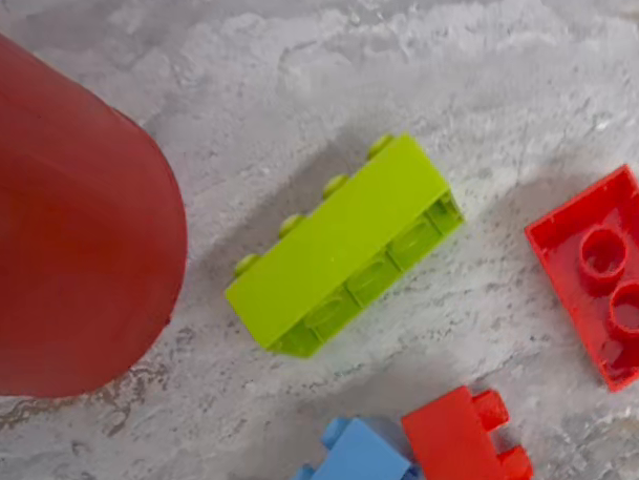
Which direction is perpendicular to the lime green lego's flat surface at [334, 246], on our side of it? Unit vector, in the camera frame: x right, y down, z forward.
x=-0.34, y=-0.22, z=-0.91
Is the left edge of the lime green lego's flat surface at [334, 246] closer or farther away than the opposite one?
farther away
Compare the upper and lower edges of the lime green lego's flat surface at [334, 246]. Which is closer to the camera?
the lower edge
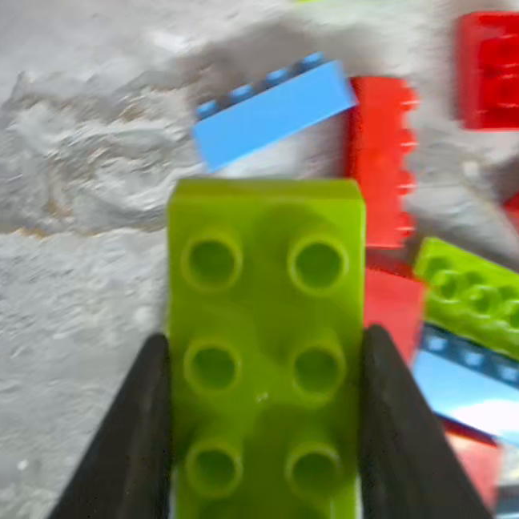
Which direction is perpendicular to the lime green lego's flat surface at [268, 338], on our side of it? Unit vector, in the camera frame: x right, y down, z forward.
x=0.00, y=0.34, z=-0.94
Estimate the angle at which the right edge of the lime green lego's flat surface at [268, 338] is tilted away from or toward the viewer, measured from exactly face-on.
away from the viewer by 1°
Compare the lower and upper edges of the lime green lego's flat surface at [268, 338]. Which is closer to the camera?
the upper edge
